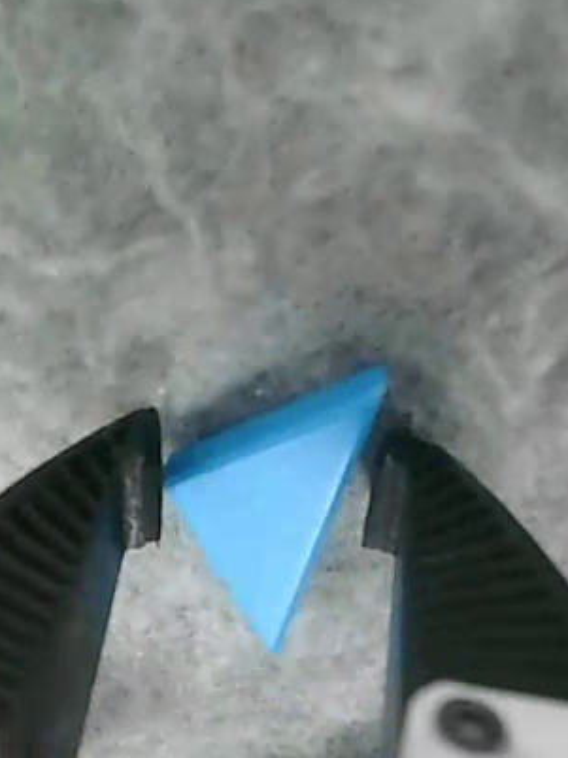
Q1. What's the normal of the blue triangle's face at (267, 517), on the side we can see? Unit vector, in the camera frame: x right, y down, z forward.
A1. [-0.05, 0.48, -0.87]

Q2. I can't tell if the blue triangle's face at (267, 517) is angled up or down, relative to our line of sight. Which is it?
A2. Down.

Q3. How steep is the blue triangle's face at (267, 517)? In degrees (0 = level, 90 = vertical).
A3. 1 deg.

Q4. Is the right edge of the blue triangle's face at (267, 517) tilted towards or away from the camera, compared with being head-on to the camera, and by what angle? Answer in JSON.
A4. {"direction": "towards", "degrees": 5}

